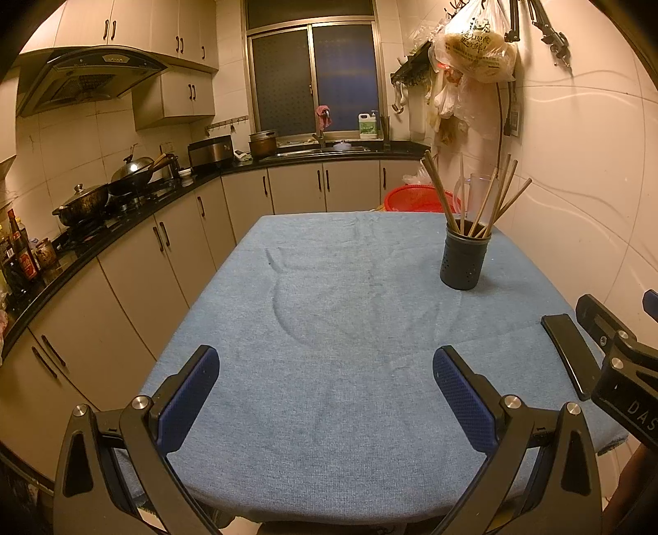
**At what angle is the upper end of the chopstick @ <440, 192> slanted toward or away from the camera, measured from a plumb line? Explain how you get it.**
Ends: upper <423, 152>; lower <455, 234>
Axis, lower to upper (right, down, forward): (-0.51, -0.74, -0.43)
Up: (-0.06, -0.85, -0.52)
Result: toward by 12°

